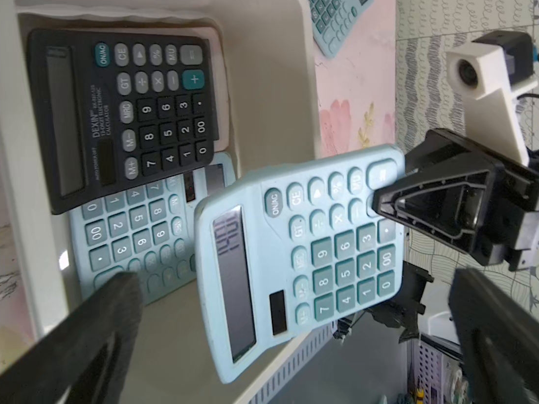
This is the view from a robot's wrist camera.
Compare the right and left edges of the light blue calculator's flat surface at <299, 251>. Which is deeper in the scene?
Right
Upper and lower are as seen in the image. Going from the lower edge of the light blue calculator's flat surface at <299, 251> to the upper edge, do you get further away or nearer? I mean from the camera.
Nearer
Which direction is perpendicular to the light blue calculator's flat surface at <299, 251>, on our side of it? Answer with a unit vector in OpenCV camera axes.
x=0.30, y=0.41, z=-0.86
